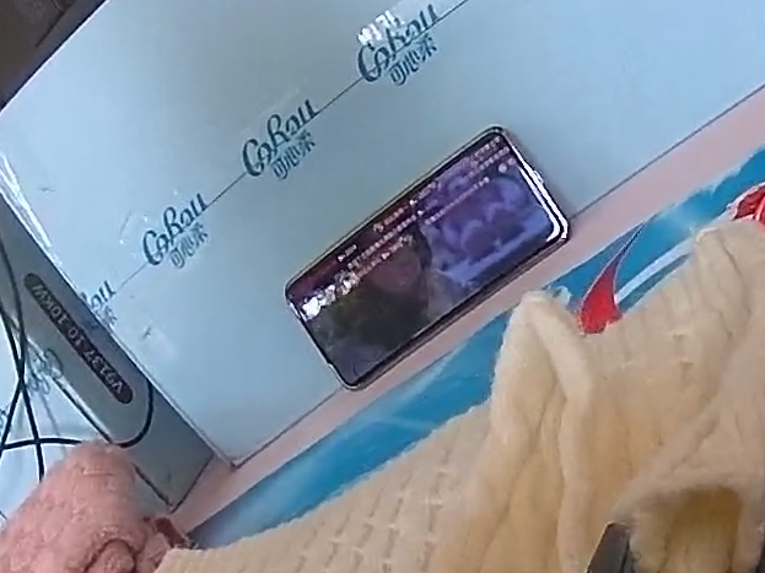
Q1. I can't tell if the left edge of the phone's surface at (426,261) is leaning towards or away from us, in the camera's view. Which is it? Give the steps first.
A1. Normal (right, down, forward): (-0.33, 0.08, -0.94)
Result: Away from us.

